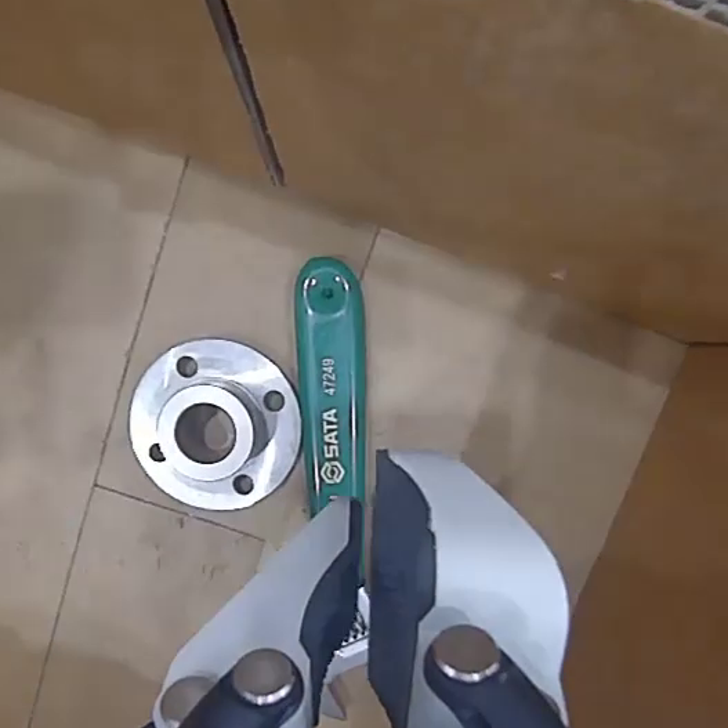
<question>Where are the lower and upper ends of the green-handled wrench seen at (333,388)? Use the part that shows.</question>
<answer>(337,513) and (329,257)</answer>
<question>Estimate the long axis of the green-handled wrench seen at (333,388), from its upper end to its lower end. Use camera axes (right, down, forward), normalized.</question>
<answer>(0.02, 1.00, 0.02)</answer>
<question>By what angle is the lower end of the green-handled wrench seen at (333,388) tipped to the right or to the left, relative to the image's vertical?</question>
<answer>2° to the right</answer>
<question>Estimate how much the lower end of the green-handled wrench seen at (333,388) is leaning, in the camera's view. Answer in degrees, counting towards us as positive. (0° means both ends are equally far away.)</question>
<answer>-3</answer>
